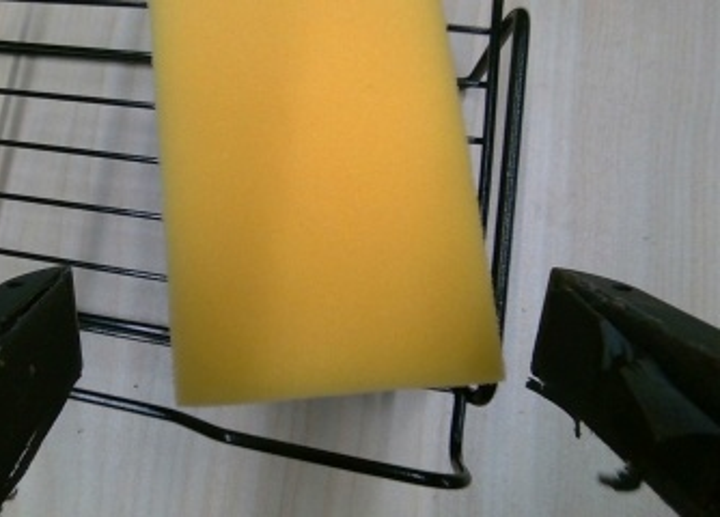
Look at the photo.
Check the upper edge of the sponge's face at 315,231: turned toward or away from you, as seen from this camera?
Away from me.
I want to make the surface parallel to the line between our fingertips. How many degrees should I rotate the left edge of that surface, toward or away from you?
Turn it toward me by 4°.
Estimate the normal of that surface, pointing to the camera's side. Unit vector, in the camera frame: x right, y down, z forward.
[0.12, -0.15, -0.98]
